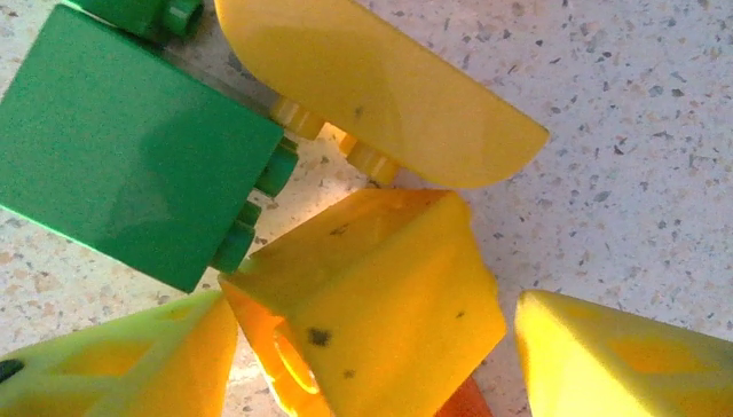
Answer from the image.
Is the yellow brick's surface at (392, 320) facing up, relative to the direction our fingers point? Yes
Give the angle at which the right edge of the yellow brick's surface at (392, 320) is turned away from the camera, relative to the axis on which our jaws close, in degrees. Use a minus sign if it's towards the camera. 36
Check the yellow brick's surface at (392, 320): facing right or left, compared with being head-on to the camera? Right
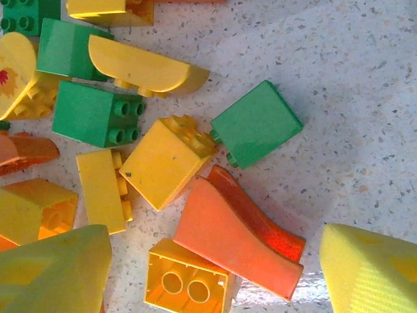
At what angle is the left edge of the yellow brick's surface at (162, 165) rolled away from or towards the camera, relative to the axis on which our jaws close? Away by 17°
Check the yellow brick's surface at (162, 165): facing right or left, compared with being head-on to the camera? Left
